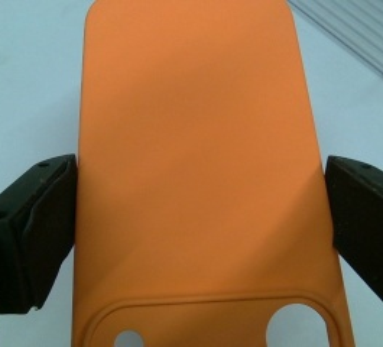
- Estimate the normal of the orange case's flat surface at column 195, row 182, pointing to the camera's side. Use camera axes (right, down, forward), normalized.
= x=0.03, y=-0.24, z=-0.97
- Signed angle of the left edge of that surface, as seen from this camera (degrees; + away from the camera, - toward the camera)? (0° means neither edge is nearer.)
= -3
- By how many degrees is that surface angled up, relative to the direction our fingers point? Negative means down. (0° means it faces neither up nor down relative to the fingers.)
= 31
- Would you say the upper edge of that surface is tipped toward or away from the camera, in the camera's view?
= away from the camera
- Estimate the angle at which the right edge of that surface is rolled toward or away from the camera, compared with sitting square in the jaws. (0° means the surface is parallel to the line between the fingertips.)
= 0 degrees
